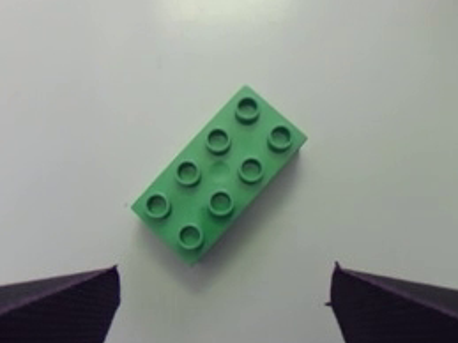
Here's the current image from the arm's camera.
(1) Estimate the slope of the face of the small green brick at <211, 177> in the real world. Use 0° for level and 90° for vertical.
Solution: 3 deg.
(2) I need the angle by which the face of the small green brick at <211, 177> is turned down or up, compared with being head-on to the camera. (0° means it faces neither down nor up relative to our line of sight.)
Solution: Up by 6 deg.
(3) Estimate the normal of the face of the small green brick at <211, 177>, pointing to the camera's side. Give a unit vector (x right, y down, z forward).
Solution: x=0.02, y=-0.11, z=-0.99
